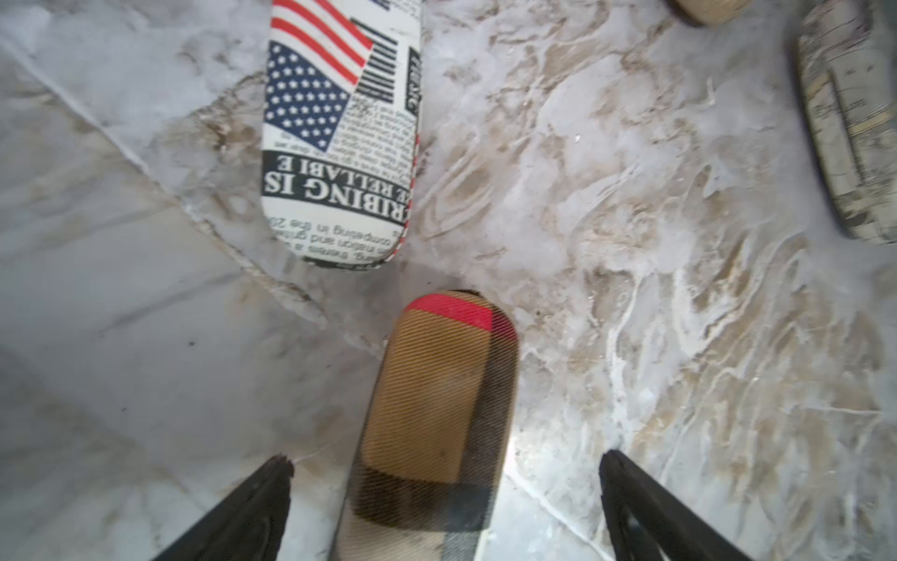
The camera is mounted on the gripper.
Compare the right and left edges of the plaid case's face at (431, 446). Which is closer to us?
the left edge
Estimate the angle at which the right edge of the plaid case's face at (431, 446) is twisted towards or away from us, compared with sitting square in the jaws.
away from us by 13°
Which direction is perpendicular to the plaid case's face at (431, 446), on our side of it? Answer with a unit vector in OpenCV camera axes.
(0.24, -0.08, -0.97)
